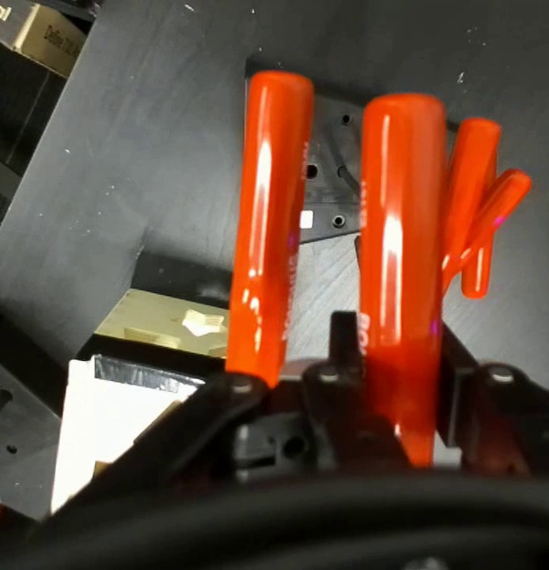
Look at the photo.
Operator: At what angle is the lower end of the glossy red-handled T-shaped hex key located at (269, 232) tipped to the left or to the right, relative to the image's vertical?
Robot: 7 degrees left
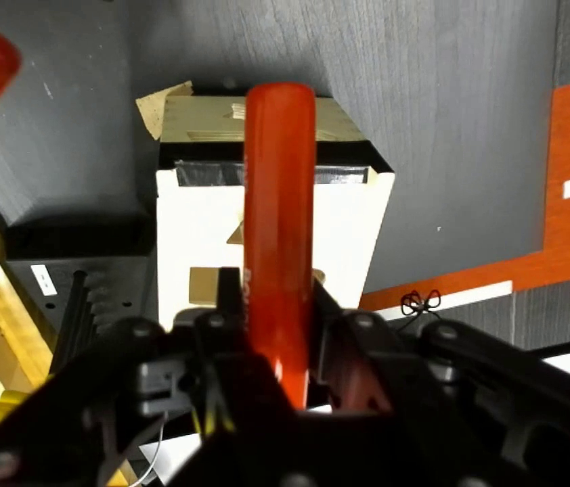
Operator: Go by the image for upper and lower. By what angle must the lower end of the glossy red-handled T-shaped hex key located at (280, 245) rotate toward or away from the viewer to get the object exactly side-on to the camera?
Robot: turn it 4 degrees toward the viewer
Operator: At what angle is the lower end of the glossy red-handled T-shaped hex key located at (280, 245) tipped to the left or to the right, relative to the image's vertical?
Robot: 0 degrees
